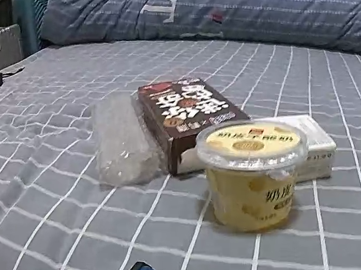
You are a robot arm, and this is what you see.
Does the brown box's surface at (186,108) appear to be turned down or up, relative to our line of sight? up
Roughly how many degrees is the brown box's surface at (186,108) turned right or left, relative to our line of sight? left by 7 degrees
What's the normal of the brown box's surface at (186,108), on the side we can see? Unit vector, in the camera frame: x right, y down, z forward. x=-0.07, y=-0.86, z=-0.50
